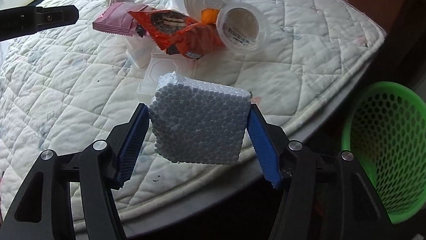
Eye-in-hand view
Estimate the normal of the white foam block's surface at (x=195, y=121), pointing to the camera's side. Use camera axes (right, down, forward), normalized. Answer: (0.00, 0.47, -0.88)
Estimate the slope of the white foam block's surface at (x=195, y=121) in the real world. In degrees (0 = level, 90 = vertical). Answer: 51°
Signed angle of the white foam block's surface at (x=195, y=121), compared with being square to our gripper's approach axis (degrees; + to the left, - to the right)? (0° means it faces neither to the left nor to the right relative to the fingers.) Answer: 5
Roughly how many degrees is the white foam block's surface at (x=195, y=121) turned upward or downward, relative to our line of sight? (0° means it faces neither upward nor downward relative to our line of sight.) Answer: down by 28°
